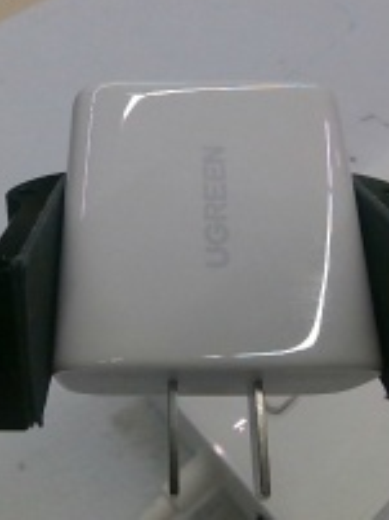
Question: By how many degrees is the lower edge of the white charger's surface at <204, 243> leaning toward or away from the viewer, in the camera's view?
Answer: Toward the viewer by 22°.

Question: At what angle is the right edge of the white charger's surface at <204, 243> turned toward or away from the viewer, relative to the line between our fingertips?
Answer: Toward the viewer by 2°.

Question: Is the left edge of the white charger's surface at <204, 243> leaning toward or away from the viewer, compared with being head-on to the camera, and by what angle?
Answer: Toward the viewer by 2°.

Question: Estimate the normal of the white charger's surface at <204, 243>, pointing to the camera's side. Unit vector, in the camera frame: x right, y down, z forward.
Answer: [0.02, -0.35, -0.94]

